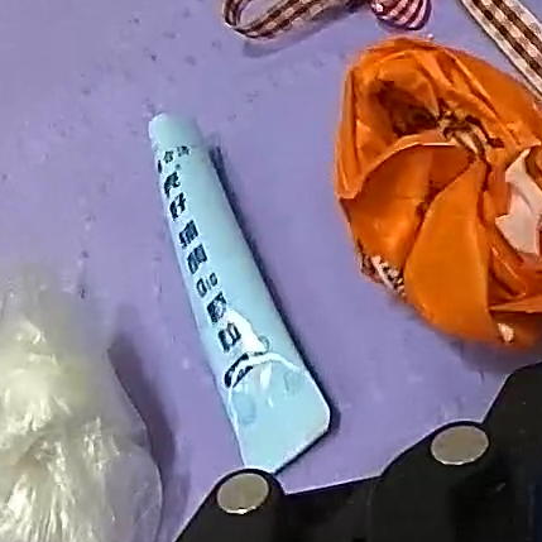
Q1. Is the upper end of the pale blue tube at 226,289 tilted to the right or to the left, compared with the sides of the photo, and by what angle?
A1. 20° left.

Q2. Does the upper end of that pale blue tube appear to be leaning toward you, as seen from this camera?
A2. No.

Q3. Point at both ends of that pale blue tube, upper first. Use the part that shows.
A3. 173,110 and 299,460

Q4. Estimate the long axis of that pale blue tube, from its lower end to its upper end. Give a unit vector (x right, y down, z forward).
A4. x=-0.32, y=-0.78, z=0.54

